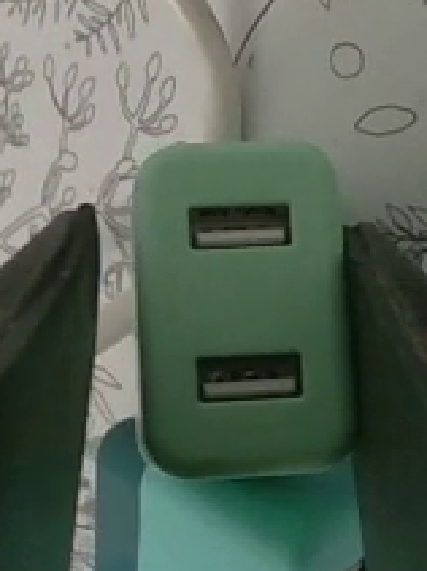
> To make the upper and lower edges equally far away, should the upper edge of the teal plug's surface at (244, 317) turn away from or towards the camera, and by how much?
Turn it away from the camera by 2 degrees
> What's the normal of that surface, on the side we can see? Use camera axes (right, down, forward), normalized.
[-0.02, 0.00, -1.00]
